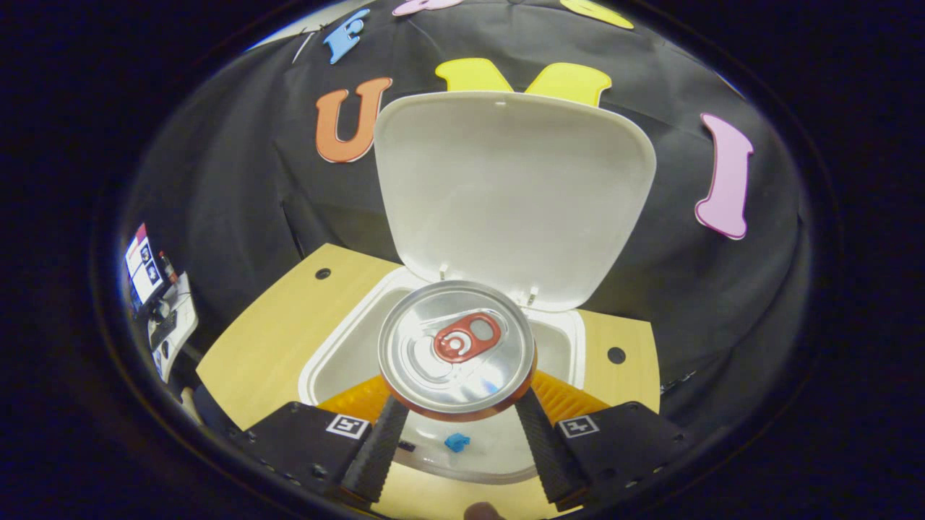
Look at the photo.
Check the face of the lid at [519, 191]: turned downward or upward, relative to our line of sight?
downward
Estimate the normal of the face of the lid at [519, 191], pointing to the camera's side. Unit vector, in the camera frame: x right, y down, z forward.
[-0.34, 0.61, -0.72]
